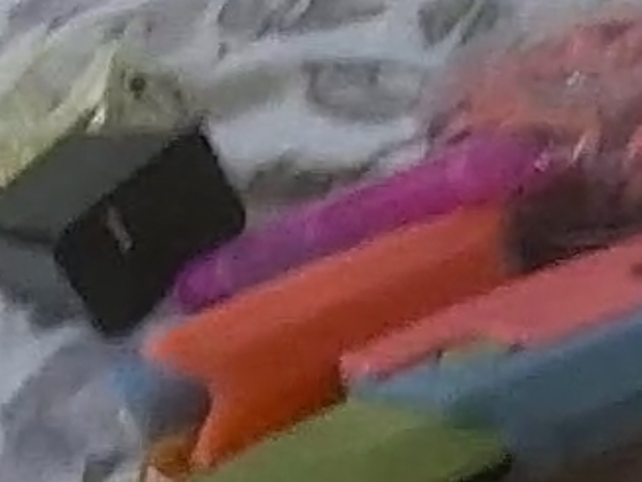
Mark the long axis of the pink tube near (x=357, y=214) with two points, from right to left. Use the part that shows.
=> (x=549, y=147) and (x=171, y=296)
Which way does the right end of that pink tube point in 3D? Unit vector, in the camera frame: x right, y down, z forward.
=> (0.72, -0.29, -0.64)
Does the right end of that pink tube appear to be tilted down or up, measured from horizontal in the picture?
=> Up
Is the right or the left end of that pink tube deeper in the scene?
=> Left
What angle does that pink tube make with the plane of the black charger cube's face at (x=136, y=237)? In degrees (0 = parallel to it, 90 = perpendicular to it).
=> 64°
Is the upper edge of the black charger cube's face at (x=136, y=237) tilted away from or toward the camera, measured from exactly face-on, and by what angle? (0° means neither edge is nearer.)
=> 7° toward
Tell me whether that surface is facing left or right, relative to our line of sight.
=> Right
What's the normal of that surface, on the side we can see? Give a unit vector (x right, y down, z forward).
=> (0.63, 0.14, -0.76)
